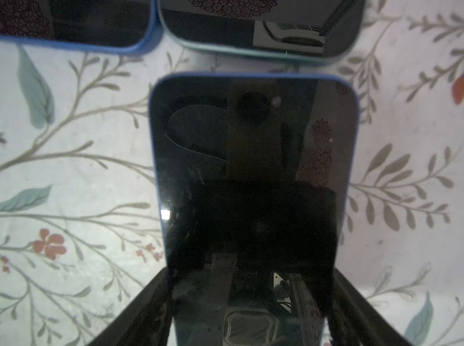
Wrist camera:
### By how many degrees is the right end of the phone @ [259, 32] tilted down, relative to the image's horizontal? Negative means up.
3

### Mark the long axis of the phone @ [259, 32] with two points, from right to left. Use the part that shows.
[357, 37] and [161, 27]

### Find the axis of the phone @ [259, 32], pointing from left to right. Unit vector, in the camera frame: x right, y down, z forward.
[0.99, 0.05, -0.10]

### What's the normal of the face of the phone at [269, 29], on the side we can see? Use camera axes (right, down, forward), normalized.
[-0.11, 0.27, -0.96]

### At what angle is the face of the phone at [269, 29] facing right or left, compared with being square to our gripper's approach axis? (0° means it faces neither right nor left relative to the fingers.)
2° left

